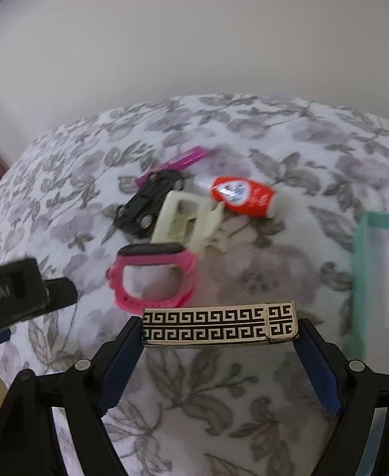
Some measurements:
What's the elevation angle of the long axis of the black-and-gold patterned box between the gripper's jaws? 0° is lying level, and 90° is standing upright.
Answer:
8°
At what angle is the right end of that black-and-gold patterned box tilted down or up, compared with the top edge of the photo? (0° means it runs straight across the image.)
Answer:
3° up
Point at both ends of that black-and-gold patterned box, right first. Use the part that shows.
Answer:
<297, 320> and <142, 327>
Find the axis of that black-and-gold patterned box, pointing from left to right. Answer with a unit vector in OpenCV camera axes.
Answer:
(0.99, -0.06, -0.12)
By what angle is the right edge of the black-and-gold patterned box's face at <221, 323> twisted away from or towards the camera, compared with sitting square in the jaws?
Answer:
3° towards
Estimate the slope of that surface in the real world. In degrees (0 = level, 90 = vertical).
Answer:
11°
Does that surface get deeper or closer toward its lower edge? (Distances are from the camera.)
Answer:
closer
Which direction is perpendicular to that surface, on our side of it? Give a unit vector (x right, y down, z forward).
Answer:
(-0.13, -0.64, -0.76)
